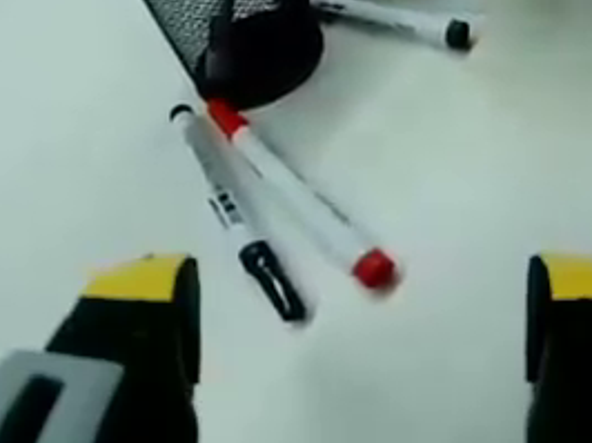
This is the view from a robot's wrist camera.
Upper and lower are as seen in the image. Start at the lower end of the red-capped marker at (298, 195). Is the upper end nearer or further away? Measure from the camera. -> Further away.
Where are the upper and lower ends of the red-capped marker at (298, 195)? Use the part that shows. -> (210, 99) and (392, 286)
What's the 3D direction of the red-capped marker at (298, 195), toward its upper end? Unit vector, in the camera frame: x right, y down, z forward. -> x=-0.56, y=-0.62, z=0.55
